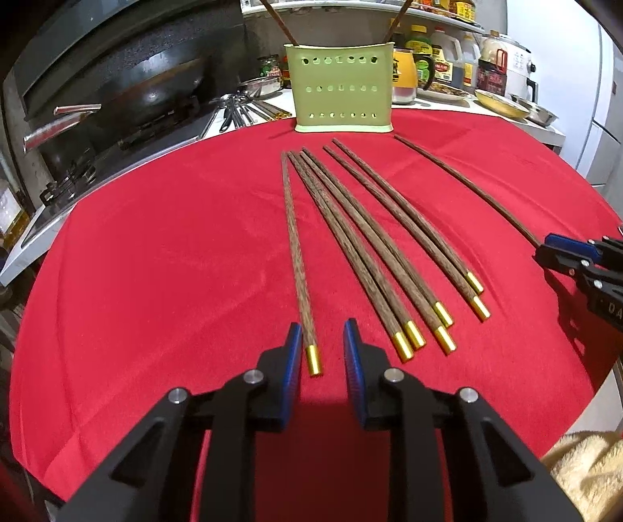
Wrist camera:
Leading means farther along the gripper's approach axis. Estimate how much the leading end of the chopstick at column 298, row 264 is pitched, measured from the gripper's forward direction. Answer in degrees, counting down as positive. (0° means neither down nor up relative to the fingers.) -36
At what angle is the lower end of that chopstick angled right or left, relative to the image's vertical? Right by 9 degrees
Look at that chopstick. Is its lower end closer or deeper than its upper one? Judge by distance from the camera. Closer
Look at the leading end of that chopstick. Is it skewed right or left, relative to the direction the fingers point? Left
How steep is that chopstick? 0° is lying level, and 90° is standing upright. 1 degree
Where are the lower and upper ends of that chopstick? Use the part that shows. column 316, row 376 and column 282, row 152
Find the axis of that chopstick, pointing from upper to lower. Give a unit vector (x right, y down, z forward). (0.15, 0.74, -0.65)
